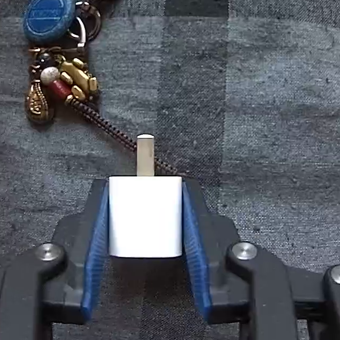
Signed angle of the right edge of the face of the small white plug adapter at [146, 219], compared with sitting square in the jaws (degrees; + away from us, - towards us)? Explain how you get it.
Normal (right, down, forward): [0.07, -0.06, -1.00]
Line between the fingertips: [1.00, 0.00, 0.08]
Result: 0
